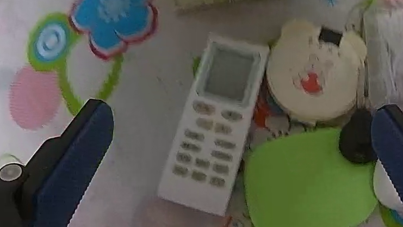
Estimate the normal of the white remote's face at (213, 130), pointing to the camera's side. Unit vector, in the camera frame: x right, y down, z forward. (-0.10, -0.26, -0.96)
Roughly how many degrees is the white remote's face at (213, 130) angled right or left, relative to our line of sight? Left by 4°.
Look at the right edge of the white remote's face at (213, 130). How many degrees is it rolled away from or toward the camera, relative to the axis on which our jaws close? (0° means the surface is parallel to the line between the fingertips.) 0°.
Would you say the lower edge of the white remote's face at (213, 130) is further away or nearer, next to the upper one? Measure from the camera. Nearer.
